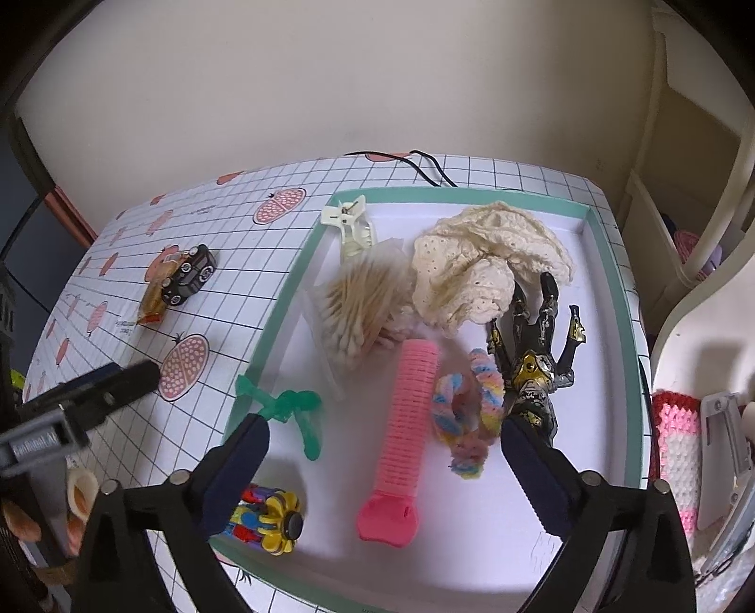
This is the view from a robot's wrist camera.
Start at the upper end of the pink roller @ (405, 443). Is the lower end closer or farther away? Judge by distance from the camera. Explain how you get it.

Ends: lower (384, 544); upper (422, 339)
Axis, upper to lower (right, down, forward): (-0.21, 0.80, -0.56)
Result: Closer.

